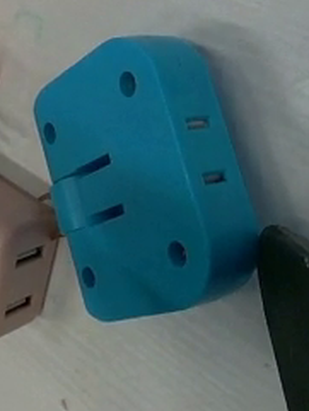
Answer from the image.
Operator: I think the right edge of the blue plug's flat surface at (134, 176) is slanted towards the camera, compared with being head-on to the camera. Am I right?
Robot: yes
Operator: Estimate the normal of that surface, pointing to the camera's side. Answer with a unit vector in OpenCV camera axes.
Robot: (-0.69, 0.19, -0.70)
